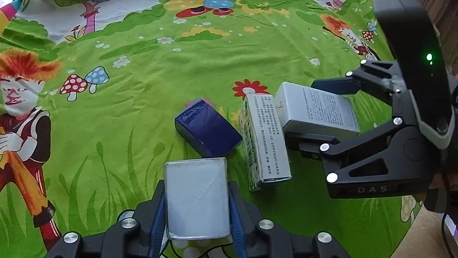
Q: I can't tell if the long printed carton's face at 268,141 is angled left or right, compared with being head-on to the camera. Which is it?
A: Right
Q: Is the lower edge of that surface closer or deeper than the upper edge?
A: Closer
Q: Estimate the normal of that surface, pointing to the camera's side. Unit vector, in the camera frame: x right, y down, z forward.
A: x=0.20, y=-0.47, z=-0.86
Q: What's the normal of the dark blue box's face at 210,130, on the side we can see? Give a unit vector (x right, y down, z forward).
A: x=0.15, y=-0.40, z=-0.90
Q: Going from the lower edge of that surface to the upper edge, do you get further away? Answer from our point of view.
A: Yep
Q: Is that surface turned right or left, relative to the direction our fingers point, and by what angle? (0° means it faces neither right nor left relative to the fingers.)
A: Left by 1 degree
